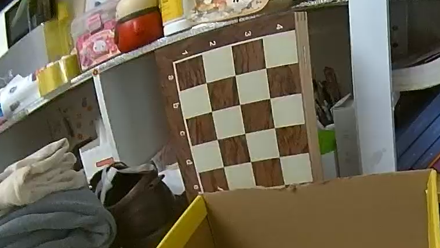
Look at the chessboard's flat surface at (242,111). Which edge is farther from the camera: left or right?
Left

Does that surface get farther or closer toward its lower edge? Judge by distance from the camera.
Farther

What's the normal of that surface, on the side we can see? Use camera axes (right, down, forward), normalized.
(-0.38, 0.25, -0.89)

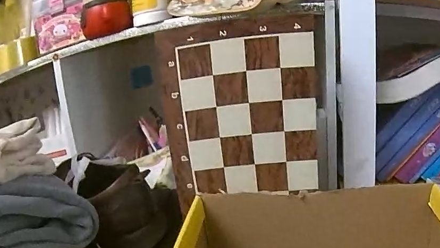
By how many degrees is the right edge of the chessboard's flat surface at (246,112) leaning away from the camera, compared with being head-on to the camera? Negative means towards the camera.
-6

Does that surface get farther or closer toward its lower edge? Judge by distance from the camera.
Farther

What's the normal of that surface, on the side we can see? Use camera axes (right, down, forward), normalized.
(-0.17, 0.22, -0.96)

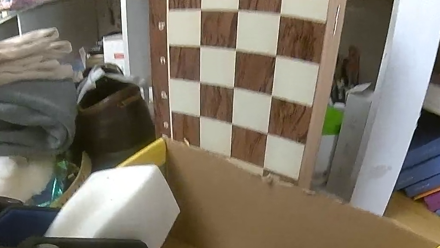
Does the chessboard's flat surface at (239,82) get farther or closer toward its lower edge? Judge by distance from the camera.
Farther

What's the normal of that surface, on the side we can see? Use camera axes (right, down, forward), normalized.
(-0.54, 0.31, -0.79)

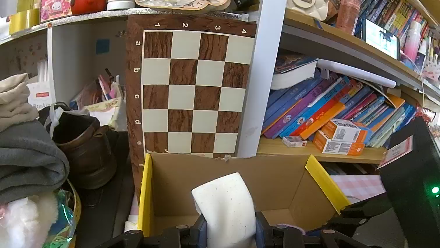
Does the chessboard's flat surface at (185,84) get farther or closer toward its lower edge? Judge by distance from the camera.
Farther

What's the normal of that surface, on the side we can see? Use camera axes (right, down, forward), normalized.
(0.16, 0.42, -0.89)

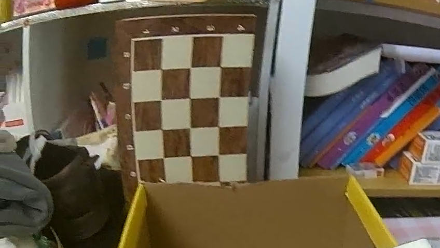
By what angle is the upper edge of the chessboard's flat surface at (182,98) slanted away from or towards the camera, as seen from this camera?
Towards by 13 degrees

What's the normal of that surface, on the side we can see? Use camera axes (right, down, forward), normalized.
(-0.04, 0.30, -0.95)

